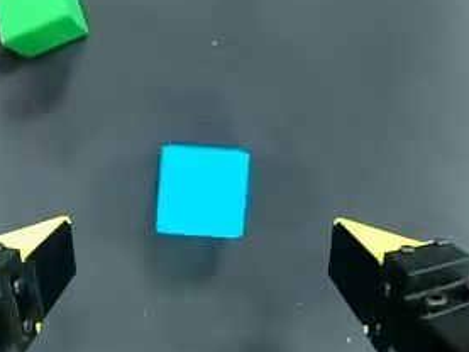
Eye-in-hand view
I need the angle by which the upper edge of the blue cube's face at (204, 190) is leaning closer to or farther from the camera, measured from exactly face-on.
7° closer.
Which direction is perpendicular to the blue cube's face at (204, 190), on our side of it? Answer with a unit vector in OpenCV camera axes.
(0.10, 0.08, -0.99)
